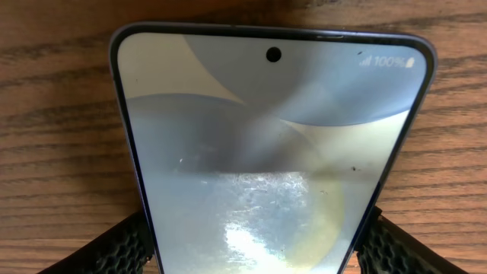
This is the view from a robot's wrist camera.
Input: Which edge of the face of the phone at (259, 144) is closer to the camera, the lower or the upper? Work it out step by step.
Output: Normal (right, down, forward): [-0.02, 0.47, -0.88]
Result: Upper.
